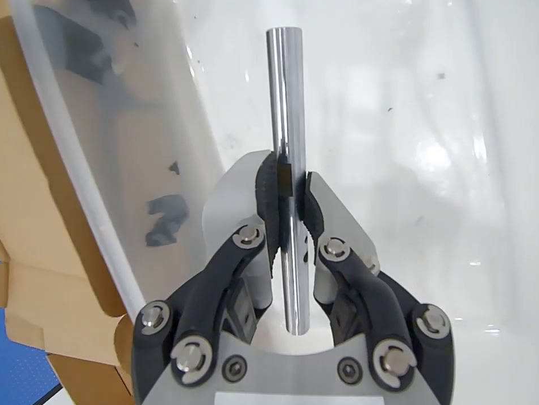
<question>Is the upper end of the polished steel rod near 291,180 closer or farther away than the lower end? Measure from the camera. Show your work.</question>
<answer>Ends: upper 286,27; lower 296,334
Axis, lower to upper (right, down, forward): x=-0.05, y=-0.95, z=-0.31
Result: Closer.</answer>
